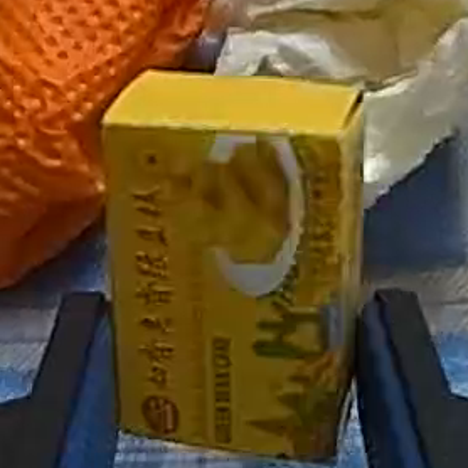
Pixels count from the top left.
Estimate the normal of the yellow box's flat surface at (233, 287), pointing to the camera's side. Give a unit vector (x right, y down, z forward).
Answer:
x=-0.21, y=0.35, z=-0.91
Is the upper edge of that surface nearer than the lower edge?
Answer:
yes
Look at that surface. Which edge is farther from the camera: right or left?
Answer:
the left edge
